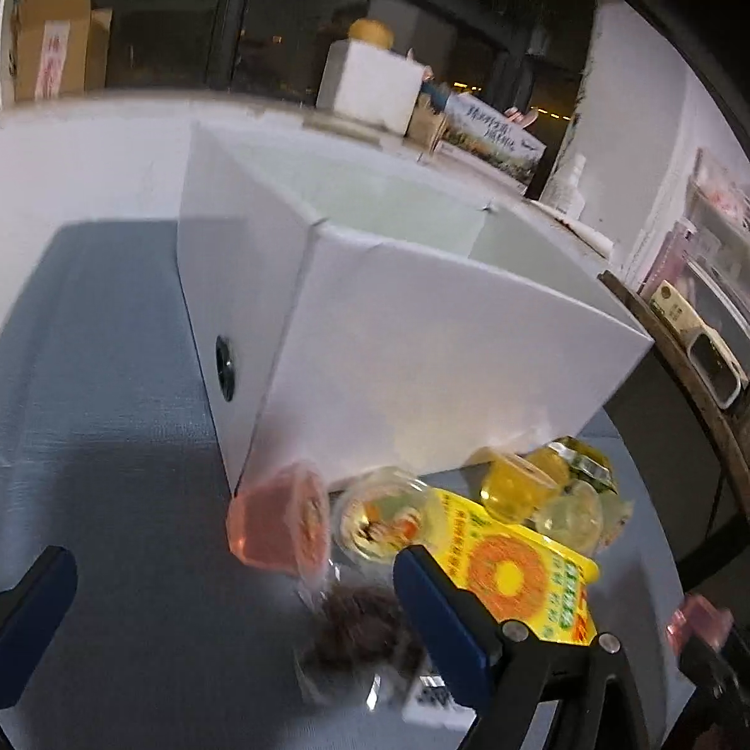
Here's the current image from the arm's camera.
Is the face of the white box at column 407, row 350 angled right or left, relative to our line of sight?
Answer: right
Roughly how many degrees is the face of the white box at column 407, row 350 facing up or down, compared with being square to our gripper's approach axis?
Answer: 39 degrees down
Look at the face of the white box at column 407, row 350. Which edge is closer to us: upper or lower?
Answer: upper
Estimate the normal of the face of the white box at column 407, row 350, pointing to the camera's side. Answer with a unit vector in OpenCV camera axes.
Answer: (0.41, 0.70, -0.58)
